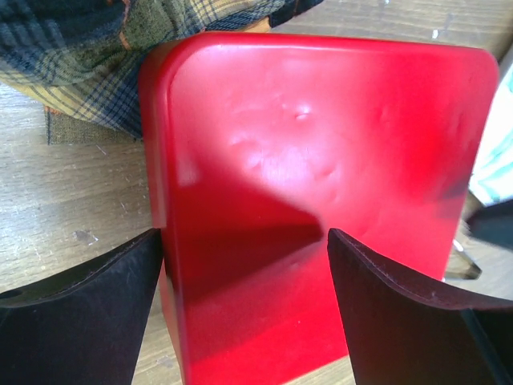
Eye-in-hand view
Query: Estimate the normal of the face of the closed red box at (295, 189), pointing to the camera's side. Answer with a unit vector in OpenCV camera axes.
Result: x=0.40, y=0.33, z=-0.85
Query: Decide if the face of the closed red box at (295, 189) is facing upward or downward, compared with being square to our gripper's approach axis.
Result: Up
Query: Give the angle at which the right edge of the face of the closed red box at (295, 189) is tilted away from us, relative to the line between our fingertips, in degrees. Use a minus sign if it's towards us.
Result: 24
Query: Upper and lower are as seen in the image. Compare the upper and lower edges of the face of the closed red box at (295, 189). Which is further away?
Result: Lower
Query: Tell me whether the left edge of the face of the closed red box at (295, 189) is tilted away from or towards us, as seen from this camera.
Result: Towards
